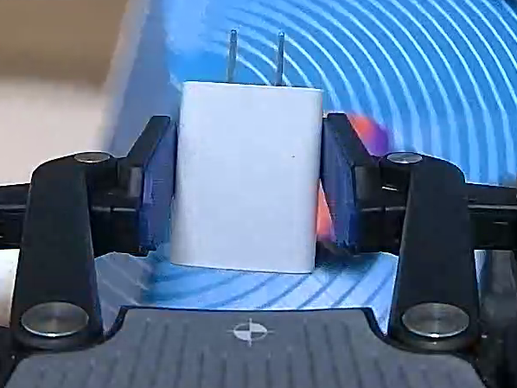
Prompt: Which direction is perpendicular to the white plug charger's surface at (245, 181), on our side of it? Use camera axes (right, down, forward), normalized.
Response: (-0.04, 0.03, -1.00)

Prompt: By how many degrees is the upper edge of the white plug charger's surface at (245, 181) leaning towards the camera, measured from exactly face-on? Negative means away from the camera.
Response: 0

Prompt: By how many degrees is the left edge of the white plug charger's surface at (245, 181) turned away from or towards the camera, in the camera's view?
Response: away by 4°

